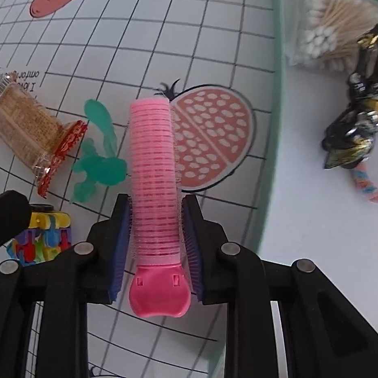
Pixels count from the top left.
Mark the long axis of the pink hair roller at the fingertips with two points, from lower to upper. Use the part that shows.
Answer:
(164,318) and (148,96)
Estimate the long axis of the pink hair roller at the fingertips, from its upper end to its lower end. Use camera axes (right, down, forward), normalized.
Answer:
x=0.10, y=0.99, z=-0.09
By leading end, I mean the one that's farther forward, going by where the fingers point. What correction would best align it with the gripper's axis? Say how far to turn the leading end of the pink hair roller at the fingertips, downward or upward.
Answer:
Turn it downward by 58 deg
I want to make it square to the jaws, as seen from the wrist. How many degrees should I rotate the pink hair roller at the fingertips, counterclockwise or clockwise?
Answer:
Turn it clockwise by 5 deg
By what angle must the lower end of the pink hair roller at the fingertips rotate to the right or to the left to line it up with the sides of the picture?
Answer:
Turn it to the left by 4 deg
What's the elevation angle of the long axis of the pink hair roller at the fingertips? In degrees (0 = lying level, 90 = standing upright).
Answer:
1 deg
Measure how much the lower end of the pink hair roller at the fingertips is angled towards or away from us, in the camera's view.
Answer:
Towards us by 1 deg
